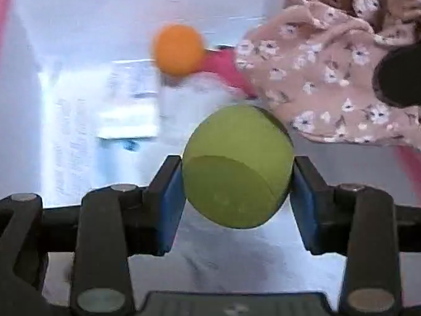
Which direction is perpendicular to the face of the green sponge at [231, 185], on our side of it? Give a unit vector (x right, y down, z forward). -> (-0.29, 0.43, -0.86)
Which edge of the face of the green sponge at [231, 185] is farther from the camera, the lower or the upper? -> the lower edge
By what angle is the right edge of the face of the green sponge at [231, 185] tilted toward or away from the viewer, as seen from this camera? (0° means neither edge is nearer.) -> toward the viewer by 16°
